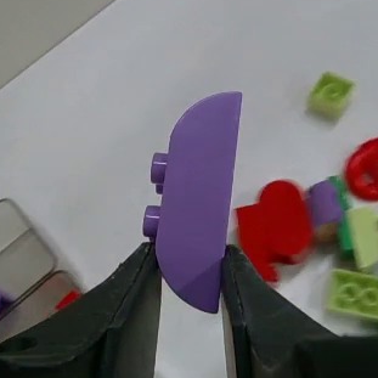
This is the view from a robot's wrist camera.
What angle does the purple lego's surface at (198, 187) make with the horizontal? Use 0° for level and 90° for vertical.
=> 13 degrees
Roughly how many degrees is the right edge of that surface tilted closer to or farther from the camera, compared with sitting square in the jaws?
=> closer by 2 degrees
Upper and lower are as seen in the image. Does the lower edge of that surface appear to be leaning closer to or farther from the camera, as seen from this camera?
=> closer
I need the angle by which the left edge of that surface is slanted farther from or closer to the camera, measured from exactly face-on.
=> farther by 4 degrees
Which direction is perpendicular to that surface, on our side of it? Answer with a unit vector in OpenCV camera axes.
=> [-0.09, -0.19, -0.98]
